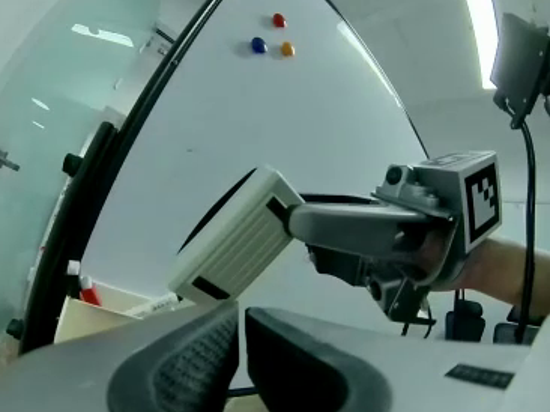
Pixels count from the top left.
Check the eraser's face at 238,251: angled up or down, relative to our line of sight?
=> down
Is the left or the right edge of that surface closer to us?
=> the left edge
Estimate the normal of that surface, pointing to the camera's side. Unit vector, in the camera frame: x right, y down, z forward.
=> [0.40, 0.24, -0.89]
